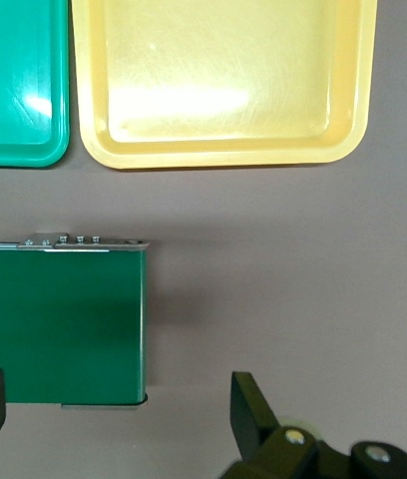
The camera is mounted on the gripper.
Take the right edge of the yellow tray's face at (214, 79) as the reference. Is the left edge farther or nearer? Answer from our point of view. nearer
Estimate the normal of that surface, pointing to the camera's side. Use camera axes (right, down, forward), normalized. x=0.13, y=0.20, z=-0.97
